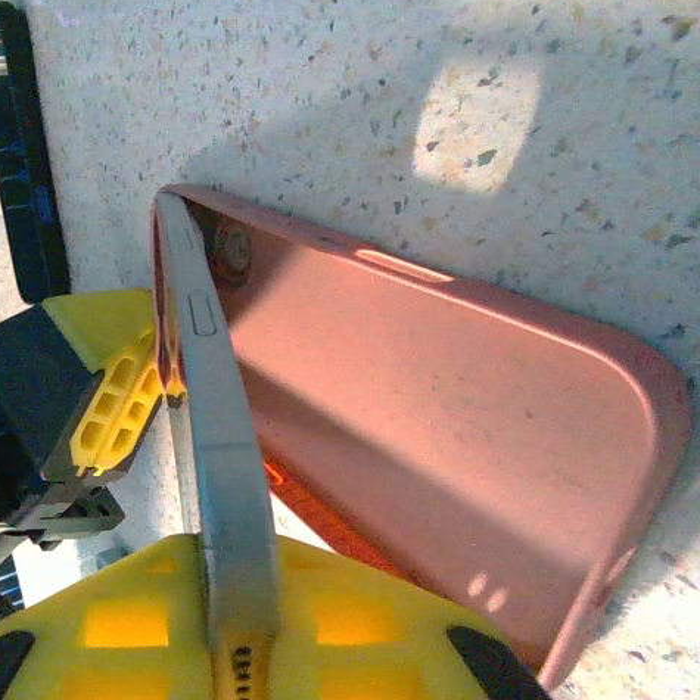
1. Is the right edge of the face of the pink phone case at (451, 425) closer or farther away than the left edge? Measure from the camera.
Closer
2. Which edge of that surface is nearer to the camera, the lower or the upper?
Upper
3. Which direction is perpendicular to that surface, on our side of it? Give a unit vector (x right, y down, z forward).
x=-0.70, y=0.23, z=-0.68
